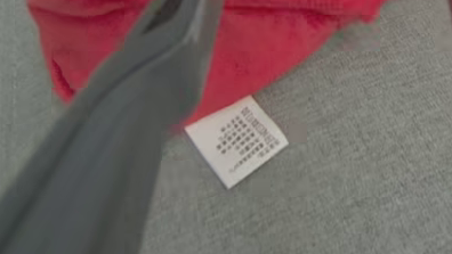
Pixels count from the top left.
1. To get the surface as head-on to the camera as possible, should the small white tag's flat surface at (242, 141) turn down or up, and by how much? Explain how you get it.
Normal (right, down, forward): (-0.15, -0.44, -0.89)
Result: Turn it down by 25 degrees
